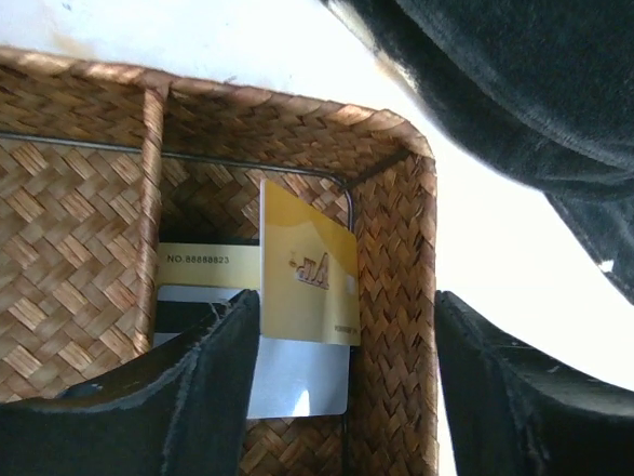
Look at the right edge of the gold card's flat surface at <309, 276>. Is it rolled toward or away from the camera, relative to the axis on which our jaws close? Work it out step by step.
Normal (right, down, forward): (0.86, -0.07, -0.51)
Line between the fingertips: (1.00, 0.00, -0.06)
Result: away

